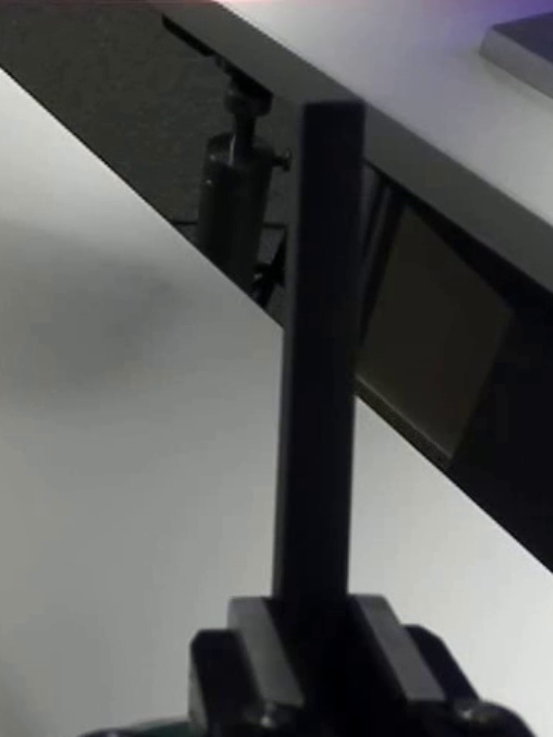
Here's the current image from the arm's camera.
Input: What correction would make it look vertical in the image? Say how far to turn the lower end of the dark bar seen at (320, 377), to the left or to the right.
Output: Turn it 2° to the right.
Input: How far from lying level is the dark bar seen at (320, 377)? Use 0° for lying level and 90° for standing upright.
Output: 44°.
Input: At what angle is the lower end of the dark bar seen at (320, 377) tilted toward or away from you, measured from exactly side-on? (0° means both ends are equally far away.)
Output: 6° toward me.
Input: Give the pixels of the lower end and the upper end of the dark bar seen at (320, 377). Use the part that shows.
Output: (313, 632) and (328, 101)
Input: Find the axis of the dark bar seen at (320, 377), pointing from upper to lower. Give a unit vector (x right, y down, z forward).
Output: x=-0.01, y=0.99, z=-0.11
